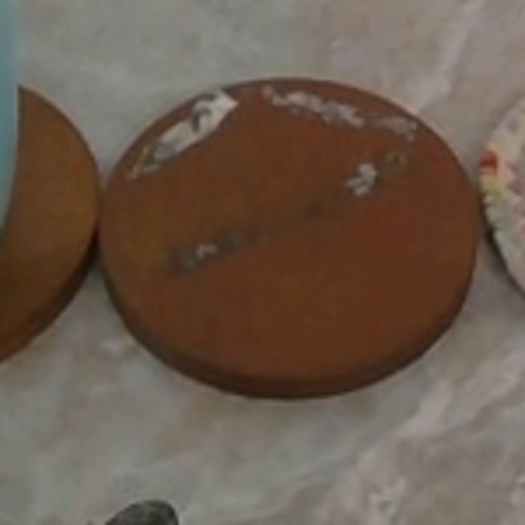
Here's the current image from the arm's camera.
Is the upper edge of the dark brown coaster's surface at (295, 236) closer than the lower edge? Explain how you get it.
Normal (right, down, forward): [0.01, -0.58, -0.81]
Result: no
